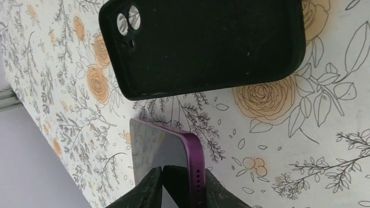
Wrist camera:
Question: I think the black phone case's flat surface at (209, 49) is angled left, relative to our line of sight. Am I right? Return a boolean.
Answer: True

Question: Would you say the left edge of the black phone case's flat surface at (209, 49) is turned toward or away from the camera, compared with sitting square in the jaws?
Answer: Away.

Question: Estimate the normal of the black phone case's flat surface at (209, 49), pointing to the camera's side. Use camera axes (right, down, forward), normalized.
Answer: [-0.66, 0.23, -0.71]

